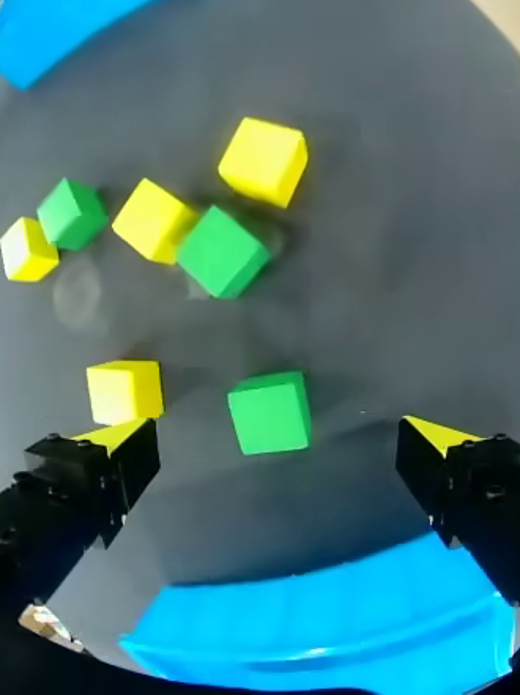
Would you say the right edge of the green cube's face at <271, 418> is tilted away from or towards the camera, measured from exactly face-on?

towards

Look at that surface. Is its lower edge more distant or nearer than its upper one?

more distant

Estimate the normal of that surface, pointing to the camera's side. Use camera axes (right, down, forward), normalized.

(-0.25, 0.11, -0.96)

